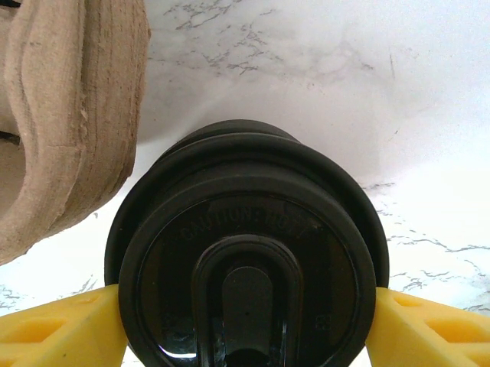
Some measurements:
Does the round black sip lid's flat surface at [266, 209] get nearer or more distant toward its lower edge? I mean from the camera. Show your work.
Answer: Normal (right, down, forward): (0.00, 0.19, -0.98)
Result: more distant
